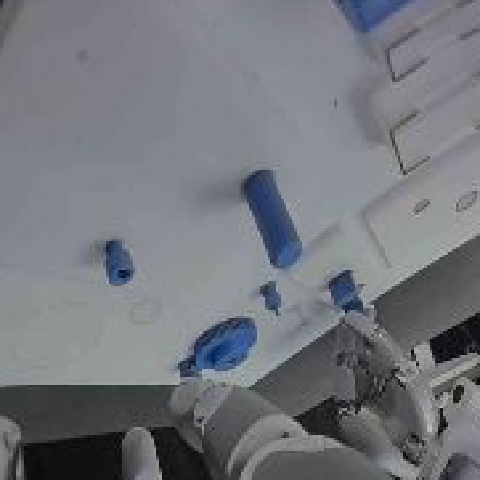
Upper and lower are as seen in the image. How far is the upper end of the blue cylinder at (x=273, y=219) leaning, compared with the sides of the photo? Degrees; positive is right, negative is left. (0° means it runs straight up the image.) -23
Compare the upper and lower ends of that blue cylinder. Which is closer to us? lower
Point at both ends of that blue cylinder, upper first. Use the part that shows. (x=253, y=174) and (x=291, y=265)
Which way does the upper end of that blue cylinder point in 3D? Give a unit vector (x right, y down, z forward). (-0.37, -0.79, 0.49)
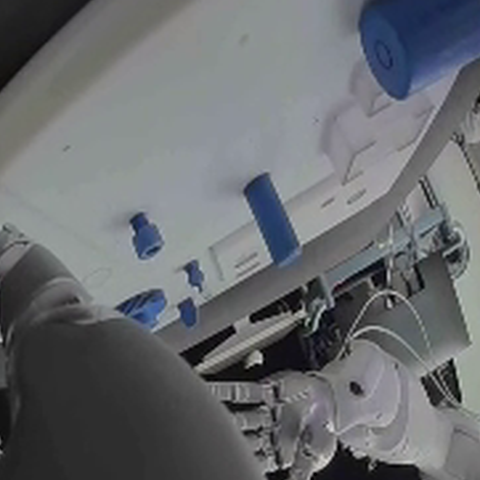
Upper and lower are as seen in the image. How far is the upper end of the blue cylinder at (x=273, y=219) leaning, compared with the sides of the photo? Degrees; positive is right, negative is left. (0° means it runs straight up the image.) -23
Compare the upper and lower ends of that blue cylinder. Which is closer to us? lower
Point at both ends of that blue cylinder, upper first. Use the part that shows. (x=254, y=179) and (x=290, y=261)
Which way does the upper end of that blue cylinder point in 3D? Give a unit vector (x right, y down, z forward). (-0.45, -0.87, 0.21)
